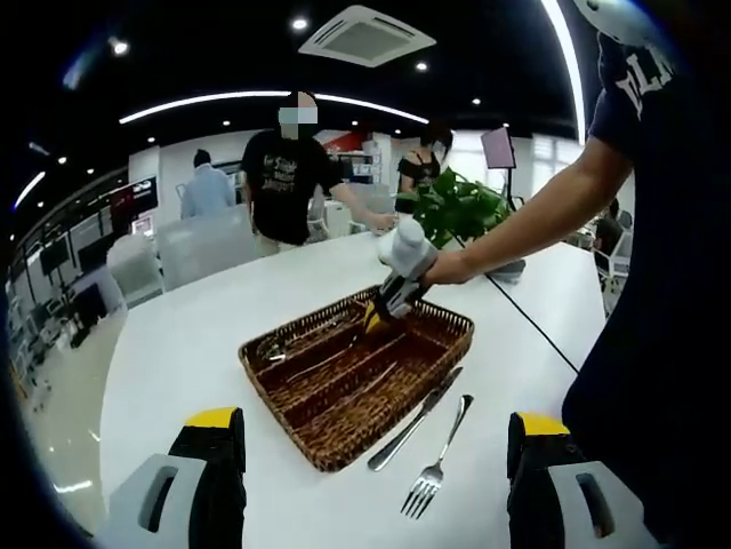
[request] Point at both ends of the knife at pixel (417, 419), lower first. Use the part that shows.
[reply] (371, 469) and (458, 365)
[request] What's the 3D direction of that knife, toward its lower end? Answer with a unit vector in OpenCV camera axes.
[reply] [-0.67, 0.30, -0.68]
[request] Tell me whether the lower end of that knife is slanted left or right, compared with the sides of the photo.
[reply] Left
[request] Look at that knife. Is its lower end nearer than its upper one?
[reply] Yes
